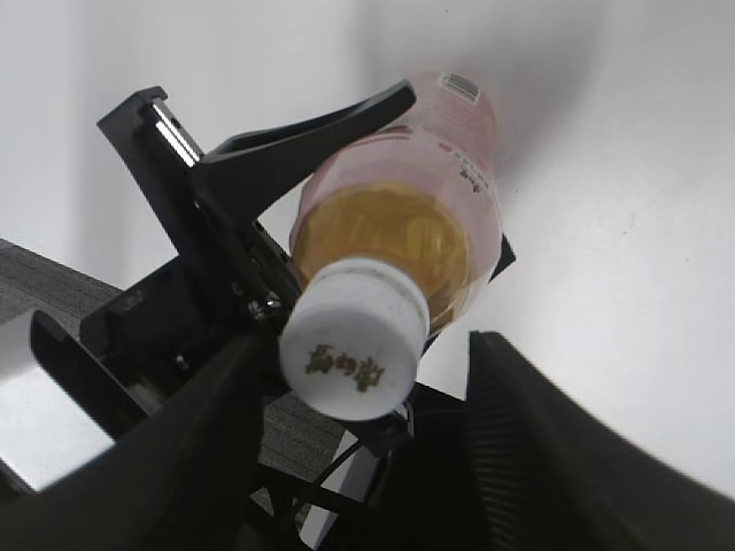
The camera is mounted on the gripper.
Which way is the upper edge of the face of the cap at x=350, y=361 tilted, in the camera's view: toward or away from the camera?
toward
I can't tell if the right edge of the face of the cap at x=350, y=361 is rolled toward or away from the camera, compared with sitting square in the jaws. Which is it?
toward
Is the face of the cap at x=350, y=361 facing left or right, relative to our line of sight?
left
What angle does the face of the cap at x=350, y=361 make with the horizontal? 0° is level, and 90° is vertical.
17°
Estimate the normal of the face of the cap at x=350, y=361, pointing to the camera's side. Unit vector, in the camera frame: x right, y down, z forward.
(-0.15, 0.31, -0.94)
